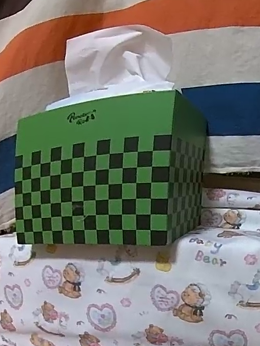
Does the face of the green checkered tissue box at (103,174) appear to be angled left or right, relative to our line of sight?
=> Left
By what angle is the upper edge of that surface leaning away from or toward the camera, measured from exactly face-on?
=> Away by 1 deg
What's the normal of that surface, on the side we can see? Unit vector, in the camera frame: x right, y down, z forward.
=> [-0.42, -0.02, -0.91]
